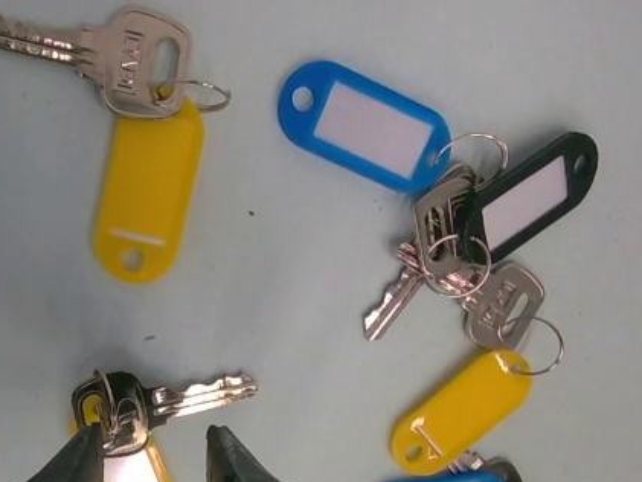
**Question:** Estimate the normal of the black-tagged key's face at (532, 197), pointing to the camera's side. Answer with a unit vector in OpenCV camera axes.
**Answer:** (0.52, 0.14, -0.84)

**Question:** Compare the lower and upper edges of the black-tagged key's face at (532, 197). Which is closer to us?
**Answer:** Upper.

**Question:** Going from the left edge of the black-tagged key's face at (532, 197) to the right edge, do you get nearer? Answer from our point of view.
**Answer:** No.

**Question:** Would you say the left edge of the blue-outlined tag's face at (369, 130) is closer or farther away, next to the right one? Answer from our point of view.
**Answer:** Closer.

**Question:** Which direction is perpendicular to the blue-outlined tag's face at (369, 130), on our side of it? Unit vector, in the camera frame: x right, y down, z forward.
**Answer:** (0.35, 0.07, -0.93)

